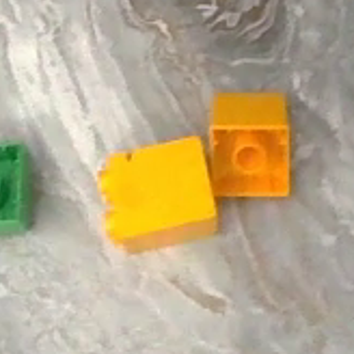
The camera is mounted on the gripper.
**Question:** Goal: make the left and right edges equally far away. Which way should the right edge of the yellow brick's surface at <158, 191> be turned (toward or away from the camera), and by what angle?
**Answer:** turn it 6 deg away from the camera

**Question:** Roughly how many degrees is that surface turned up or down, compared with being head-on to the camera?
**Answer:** 14 deg up

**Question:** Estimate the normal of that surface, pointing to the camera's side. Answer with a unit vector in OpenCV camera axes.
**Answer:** (-0.09, -0.25, -0.96)

